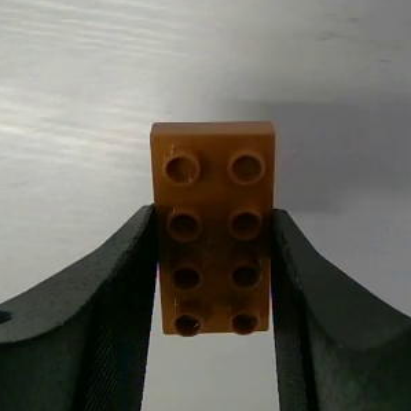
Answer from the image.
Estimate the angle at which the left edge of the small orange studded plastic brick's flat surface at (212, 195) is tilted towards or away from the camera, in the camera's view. 2 degrees away
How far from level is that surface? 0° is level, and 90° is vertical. 3 degrees
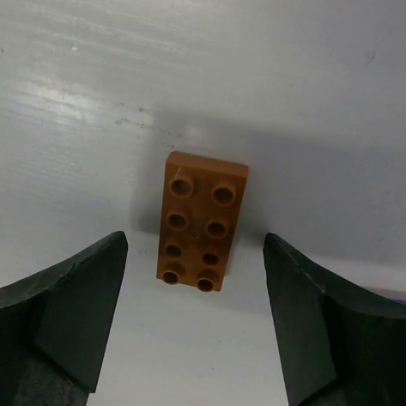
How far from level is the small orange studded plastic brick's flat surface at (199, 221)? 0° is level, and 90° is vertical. 1 degree
